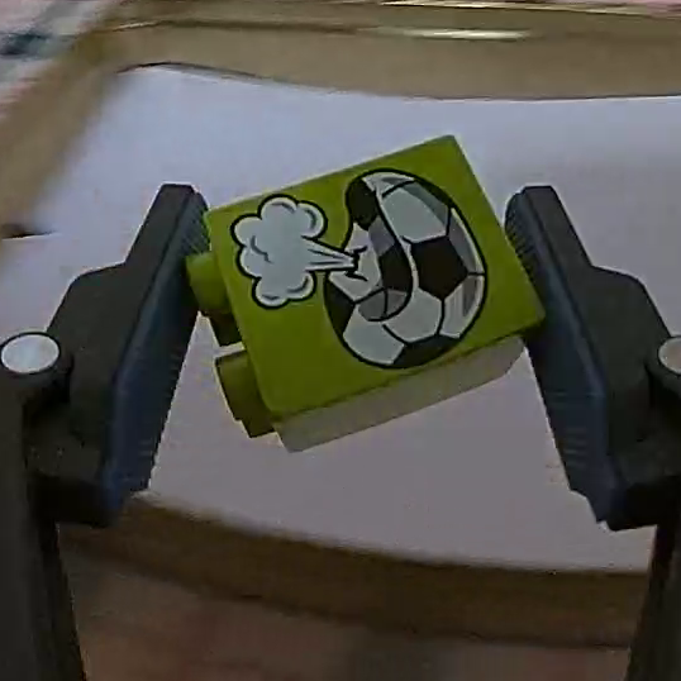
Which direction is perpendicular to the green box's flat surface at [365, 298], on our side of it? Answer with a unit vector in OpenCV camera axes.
(-0.01, -0.29, -0.96)

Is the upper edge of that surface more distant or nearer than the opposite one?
More distant.

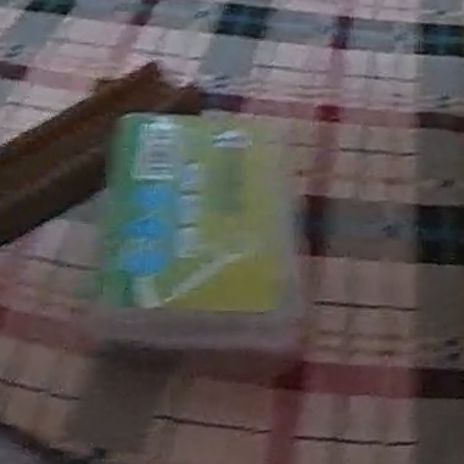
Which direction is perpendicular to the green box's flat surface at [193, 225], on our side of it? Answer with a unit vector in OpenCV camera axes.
(0.01, -0.64, -0.77)

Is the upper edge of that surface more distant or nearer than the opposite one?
More distant.

